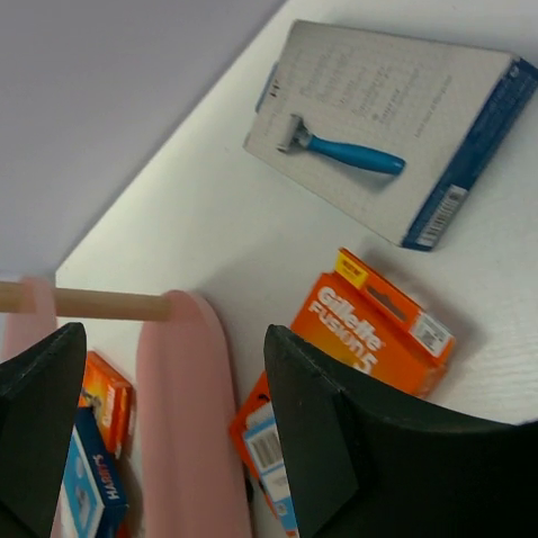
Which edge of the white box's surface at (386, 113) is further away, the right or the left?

the left edge

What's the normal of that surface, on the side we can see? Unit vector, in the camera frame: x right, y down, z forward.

x=-0.73, y=-0.12, z=-0.67

